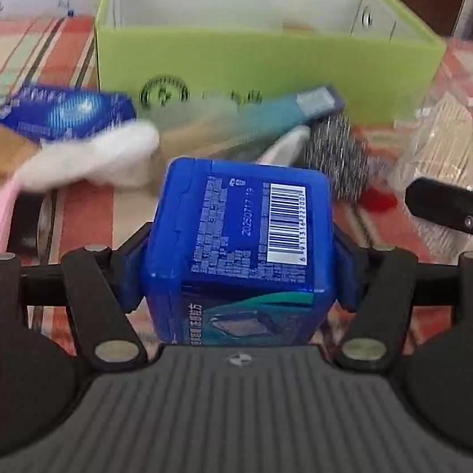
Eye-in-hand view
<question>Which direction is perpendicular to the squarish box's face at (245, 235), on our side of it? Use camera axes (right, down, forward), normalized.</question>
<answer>[0.01, -0.59, -0.80]</answer>
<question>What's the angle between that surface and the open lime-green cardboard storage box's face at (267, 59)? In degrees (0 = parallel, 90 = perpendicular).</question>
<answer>86 degrees.</answer>
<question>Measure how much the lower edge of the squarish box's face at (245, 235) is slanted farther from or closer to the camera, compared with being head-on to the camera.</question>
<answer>37 degrees closer.</answer>
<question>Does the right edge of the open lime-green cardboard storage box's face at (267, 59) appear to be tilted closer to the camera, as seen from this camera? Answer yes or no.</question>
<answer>No.</answer>
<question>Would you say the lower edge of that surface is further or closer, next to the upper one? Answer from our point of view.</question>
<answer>Further.</answer>
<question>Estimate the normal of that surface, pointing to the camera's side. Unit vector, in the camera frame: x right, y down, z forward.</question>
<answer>[0.18, 0.83, -0.53]</answer>
